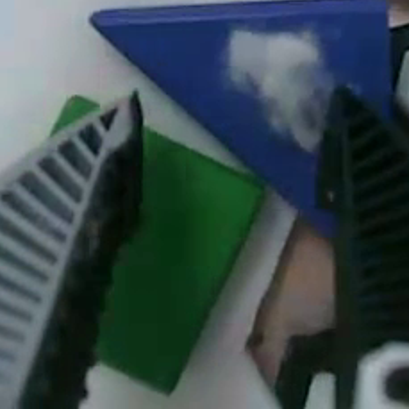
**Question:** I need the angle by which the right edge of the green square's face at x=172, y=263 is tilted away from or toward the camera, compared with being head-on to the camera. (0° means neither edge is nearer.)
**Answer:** 5 degrees toward the camera

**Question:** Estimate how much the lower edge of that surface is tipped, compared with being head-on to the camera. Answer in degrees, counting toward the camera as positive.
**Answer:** -16

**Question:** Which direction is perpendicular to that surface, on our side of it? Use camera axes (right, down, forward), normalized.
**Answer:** (-0.05, 0.22, -0.97)

